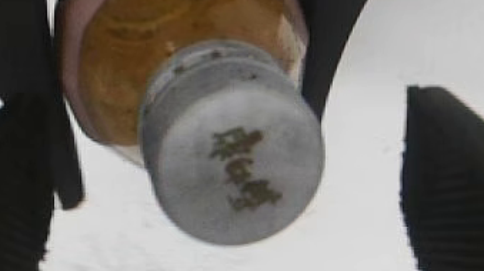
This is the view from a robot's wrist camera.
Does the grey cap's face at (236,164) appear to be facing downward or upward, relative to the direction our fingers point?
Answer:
Upward
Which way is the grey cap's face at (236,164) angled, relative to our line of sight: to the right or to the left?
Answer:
To the right
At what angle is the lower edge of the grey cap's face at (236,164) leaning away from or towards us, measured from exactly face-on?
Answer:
Away from us by 29°
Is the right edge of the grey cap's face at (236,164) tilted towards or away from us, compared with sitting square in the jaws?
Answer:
Away from us
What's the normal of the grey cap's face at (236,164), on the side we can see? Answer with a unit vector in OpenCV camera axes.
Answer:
[0.18, 0.44, -0.88]
